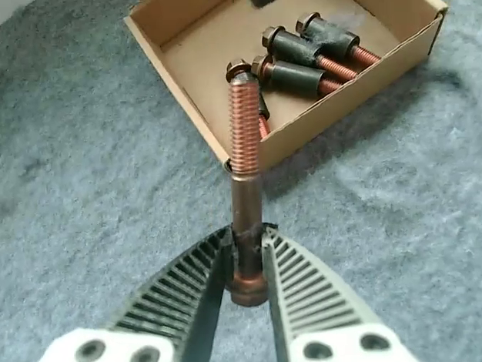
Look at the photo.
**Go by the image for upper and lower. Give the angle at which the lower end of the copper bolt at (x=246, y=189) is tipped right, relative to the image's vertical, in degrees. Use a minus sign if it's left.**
2

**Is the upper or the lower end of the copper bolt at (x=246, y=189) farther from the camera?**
lower

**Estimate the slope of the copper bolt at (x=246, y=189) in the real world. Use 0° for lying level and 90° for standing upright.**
37 degrees

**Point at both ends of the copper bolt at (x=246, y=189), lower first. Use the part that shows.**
(x=250, y=306) and (x=242, y=75)

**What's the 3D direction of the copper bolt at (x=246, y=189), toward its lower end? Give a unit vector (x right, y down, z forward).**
[0.04, 0.96, 0.29]

